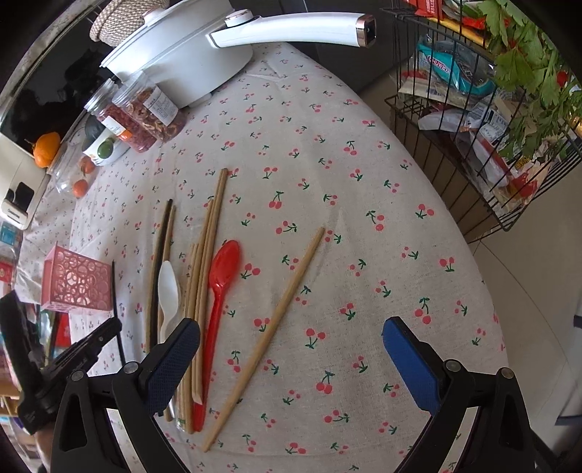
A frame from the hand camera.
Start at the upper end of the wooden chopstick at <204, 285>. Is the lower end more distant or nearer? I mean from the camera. nearer
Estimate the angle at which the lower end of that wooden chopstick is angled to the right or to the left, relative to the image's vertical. 6° left
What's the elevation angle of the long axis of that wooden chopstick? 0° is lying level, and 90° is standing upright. 2°
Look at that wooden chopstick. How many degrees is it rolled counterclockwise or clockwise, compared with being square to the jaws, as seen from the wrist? 3° CW
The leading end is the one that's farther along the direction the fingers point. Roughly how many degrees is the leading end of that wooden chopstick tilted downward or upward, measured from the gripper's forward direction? 59° up
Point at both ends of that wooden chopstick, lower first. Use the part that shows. <199, 403> and <225, 168>
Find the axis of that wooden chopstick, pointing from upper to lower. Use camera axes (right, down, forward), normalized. (-0.05, 0.93, -0.36)
